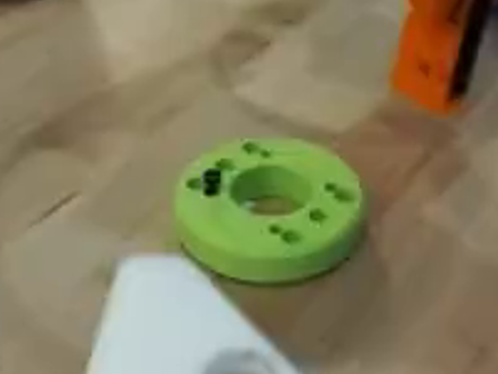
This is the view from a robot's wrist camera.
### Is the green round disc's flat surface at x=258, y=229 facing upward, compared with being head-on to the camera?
Yes

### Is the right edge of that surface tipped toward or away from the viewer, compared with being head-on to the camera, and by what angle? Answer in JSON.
{"direction": "none", "degrees": 0}

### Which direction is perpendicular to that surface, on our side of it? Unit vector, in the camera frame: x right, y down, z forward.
[0.00, -0.78, -0.63]

